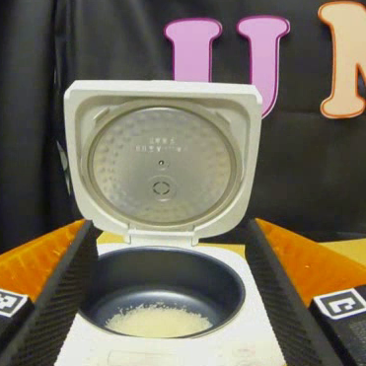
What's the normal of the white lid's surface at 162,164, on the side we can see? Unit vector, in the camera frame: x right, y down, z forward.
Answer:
(-0.12, 0.57, -0.81)
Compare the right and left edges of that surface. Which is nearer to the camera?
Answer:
Right
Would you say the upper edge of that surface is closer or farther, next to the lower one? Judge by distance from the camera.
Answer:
Closer
